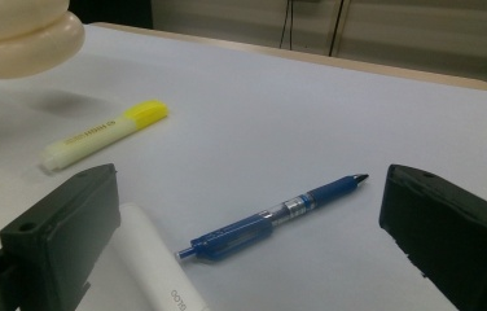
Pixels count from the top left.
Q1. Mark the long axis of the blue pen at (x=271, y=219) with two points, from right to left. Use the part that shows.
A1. (x=366, y=174) and (x=179, y=262)

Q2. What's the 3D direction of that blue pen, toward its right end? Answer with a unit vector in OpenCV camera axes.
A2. [0.86, -0.31, 0.41]

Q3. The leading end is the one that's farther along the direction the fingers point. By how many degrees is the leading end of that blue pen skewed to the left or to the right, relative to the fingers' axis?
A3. Right by 64 degrees

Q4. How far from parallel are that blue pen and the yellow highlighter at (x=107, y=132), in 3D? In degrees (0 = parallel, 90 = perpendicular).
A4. 24 degrees

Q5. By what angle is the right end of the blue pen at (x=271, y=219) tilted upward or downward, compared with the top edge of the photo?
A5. Up by 25 degrees

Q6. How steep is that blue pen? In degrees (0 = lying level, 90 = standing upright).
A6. 1 degree

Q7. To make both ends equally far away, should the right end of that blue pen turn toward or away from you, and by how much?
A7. Turn it toward me by 28 degrees

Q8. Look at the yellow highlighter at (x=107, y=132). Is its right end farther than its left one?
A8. Yes

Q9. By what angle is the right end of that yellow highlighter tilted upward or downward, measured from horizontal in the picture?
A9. Up by 27 degrees

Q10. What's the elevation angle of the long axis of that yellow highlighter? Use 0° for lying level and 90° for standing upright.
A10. 0 degrees

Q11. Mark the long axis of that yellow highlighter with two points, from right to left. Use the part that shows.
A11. (x=164, y=103) and (x=43, y=165)

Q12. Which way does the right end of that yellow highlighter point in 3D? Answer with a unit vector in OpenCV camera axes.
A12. [0.57, -0.49, 0.66]

